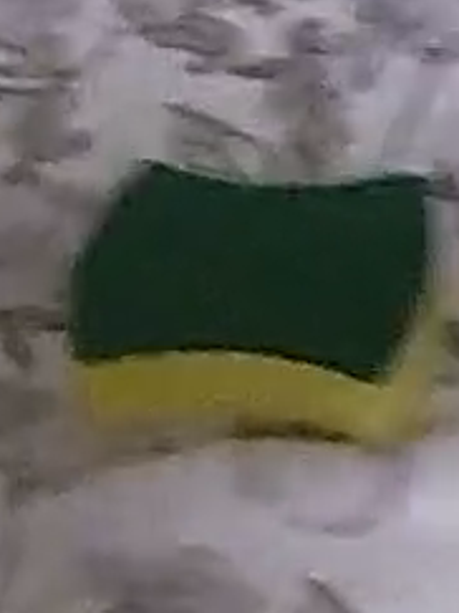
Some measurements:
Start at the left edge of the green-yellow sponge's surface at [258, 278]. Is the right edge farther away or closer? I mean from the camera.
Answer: closer
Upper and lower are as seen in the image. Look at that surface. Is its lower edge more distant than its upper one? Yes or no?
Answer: no
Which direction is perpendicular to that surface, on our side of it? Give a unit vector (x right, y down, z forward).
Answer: [-0.17, -0.67, -0.72]
